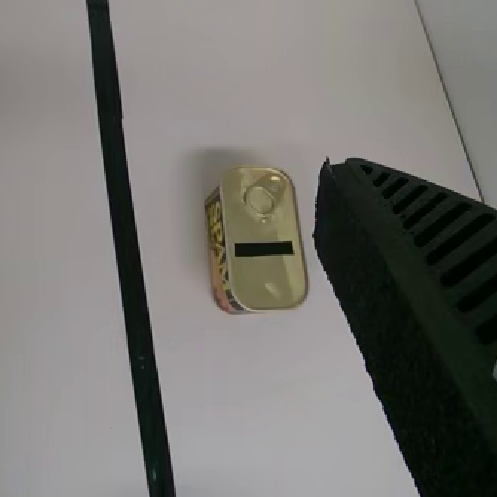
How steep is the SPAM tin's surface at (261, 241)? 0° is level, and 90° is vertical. 0 degrees
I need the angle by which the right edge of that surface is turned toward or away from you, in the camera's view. Away by 20 degrees
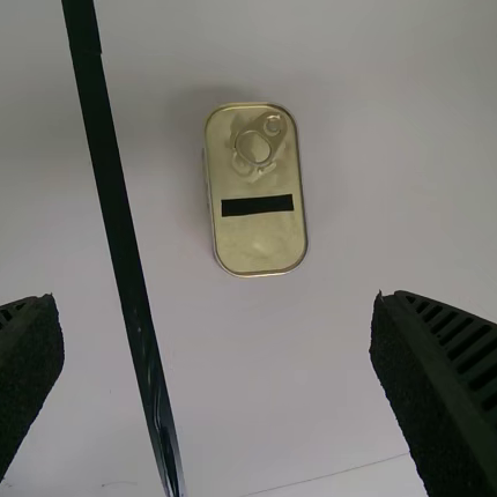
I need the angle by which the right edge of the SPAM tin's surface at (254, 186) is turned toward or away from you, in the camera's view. Away by 9 degrees
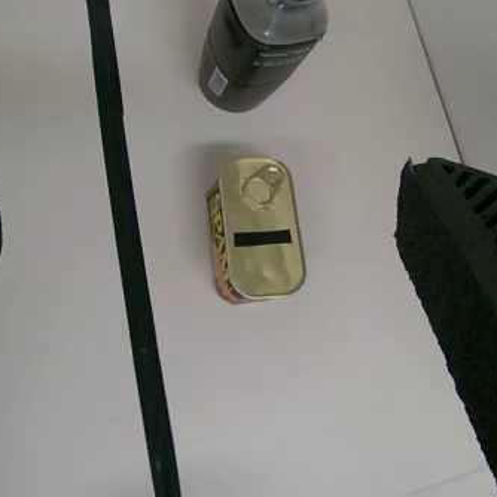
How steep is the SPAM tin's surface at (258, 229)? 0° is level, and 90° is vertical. 0 degrees
